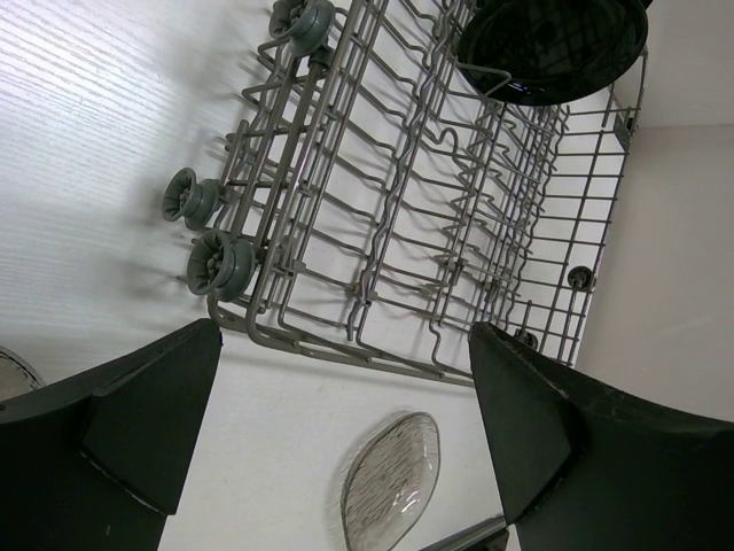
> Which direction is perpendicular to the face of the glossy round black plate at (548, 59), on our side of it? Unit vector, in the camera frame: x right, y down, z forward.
x=-0.20, y=0.91, z=-0.36
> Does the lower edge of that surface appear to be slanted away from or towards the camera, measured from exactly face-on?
away
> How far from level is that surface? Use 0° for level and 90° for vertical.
74°
